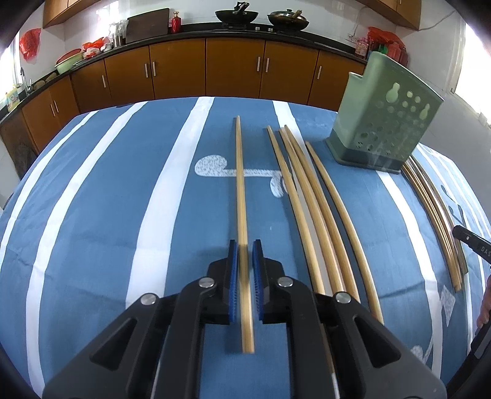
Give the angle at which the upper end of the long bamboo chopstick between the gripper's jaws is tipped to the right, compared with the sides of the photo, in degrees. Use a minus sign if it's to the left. -2
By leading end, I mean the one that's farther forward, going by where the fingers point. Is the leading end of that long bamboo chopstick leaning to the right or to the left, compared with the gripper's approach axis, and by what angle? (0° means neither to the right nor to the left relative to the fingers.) 3° to the left
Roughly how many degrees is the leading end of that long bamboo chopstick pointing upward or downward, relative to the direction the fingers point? 36° upward
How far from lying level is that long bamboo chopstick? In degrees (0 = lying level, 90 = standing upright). 1°
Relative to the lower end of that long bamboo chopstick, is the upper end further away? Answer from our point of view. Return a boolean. true
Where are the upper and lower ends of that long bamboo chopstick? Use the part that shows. (238, 115) and (248, 353)
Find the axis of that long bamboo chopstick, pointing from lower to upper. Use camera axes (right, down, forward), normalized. x=-0.04, y=-0.77, z=0.63
